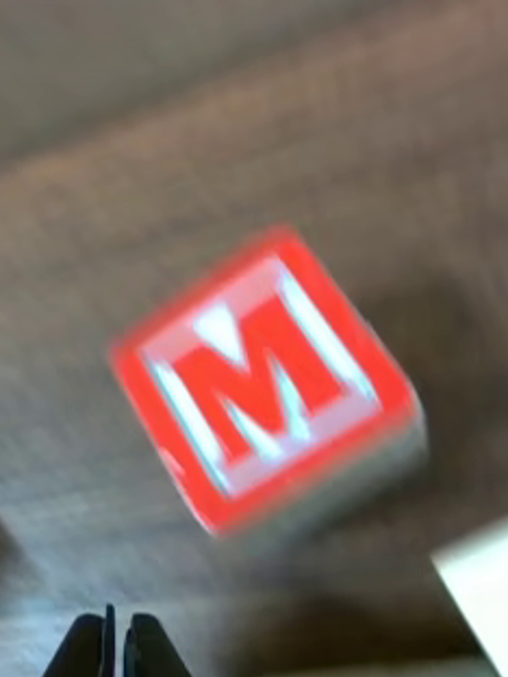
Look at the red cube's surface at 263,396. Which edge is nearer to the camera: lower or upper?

Lower

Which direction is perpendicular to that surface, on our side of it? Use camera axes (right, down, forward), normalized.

[-0.24, -0.30, -0.92]

